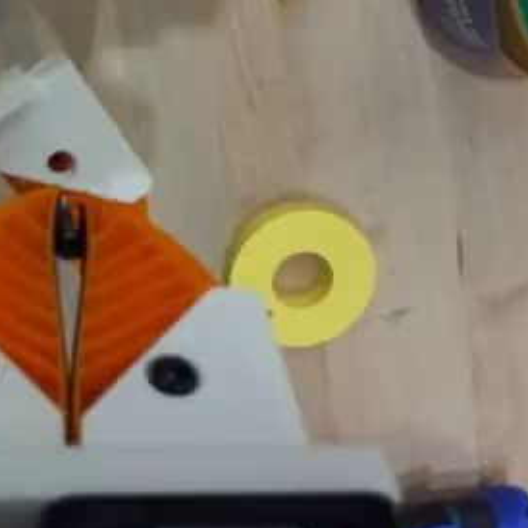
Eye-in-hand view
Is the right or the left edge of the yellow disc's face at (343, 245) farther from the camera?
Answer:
the right edge
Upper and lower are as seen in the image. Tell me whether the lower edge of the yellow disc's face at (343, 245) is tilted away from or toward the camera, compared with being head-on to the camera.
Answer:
away from the camera
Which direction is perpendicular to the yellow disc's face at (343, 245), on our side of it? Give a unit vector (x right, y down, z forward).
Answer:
x=0.31, y=0.36, z=-0.88
